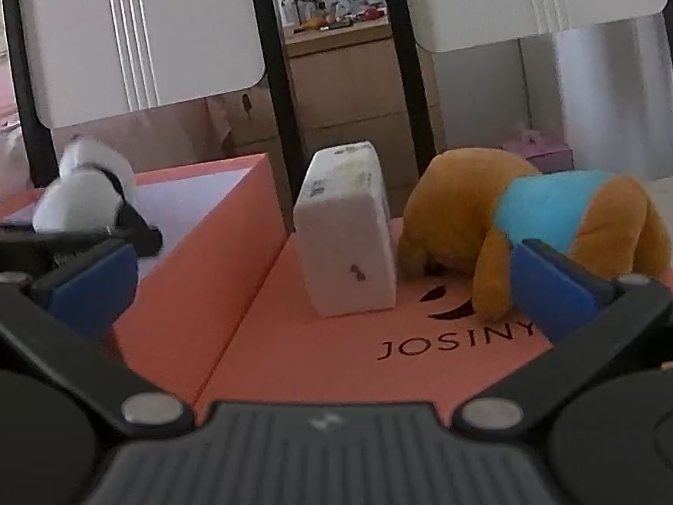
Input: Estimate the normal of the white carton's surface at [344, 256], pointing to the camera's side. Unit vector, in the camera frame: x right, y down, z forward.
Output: (-0.03, 0.41, -0.91)
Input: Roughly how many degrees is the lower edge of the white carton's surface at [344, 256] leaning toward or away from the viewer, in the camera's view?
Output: 25° away
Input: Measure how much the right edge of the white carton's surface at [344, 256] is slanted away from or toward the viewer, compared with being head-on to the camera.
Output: 1° toward
